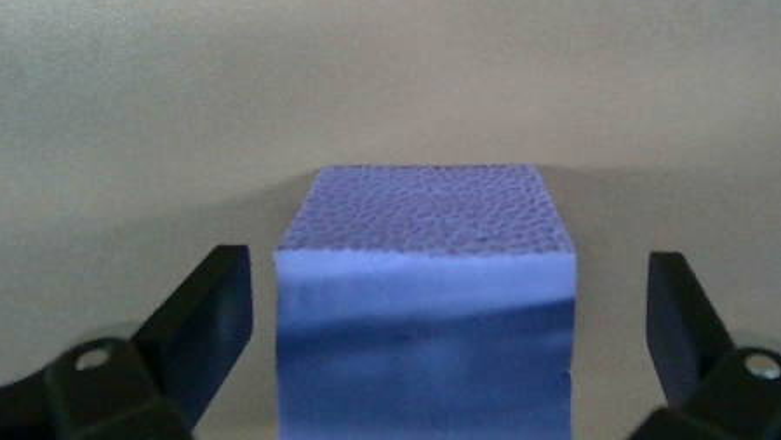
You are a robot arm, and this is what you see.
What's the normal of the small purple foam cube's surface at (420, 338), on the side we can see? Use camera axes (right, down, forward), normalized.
x=-0.07, y=0.29, z=-0.96
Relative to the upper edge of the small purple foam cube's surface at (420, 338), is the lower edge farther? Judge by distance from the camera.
Yes.
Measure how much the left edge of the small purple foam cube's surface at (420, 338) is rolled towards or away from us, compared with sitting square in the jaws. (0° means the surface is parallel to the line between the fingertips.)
Towards us by 5°.
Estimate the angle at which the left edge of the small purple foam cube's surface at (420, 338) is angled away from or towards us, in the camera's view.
Away from us by 1°.
